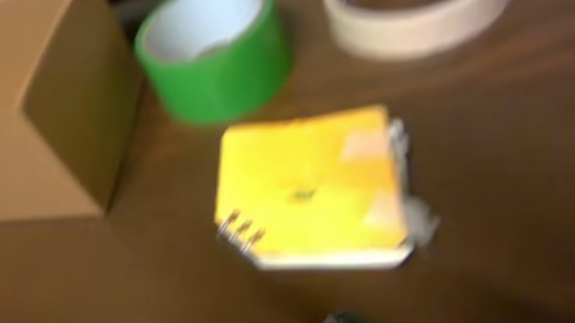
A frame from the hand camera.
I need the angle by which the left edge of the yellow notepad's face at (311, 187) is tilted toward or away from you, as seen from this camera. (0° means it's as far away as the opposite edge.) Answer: 12 deg away from me
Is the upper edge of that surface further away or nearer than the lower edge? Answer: further away
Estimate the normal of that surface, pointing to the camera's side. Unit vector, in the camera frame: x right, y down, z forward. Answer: [-0.21, -0.60, -0.77]
